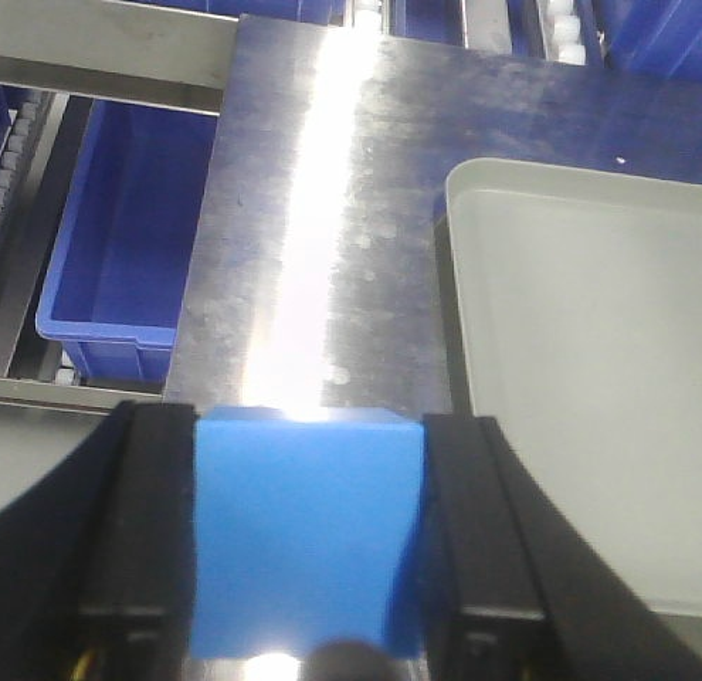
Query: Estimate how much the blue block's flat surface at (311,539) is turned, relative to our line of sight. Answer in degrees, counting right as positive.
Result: 5
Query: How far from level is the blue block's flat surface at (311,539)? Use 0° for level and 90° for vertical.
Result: 43 degrees.
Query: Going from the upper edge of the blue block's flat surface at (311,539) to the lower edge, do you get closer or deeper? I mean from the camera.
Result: Deeper.
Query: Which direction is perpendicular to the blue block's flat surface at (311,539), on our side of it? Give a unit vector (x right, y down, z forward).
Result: (0.14, 0.14, -0.98)
